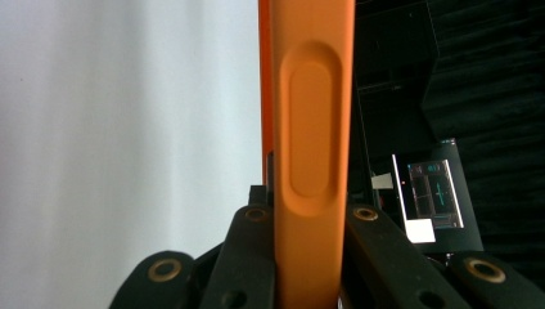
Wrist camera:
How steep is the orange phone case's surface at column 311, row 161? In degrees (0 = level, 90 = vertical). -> 72°
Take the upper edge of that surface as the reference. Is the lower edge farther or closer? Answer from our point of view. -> farther
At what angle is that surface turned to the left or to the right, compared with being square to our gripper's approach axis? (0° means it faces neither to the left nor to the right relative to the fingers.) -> to the right by 1°
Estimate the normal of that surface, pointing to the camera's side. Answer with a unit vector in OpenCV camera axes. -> x=0.03, y=0.28, z=-0.96
